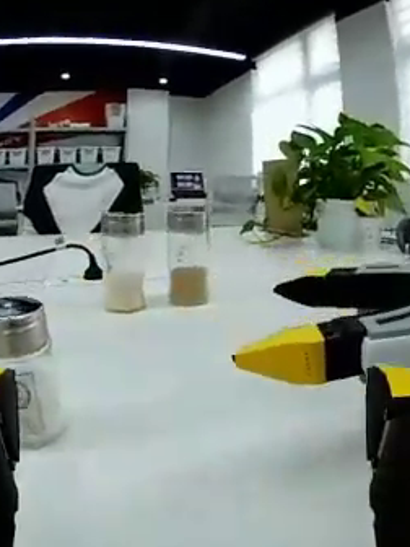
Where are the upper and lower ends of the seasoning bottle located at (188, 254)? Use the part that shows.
(188, 204) and (188, 305)
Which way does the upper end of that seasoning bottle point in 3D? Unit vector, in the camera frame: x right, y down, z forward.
(0.01, -0.97, -0.26)
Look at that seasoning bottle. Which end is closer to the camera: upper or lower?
upper
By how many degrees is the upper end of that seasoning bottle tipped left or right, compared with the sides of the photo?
0°
